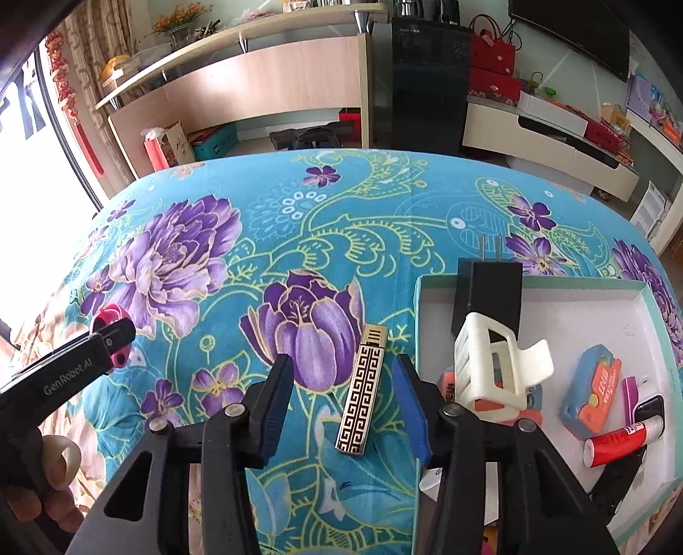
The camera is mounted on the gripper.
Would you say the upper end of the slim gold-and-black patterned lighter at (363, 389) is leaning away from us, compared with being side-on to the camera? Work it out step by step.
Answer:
Ends: upper (376, 324); lower (347, 453)
Axis, lower to upper (right, down, forward): [0.23, -0.76, 0.60]
Result: yes
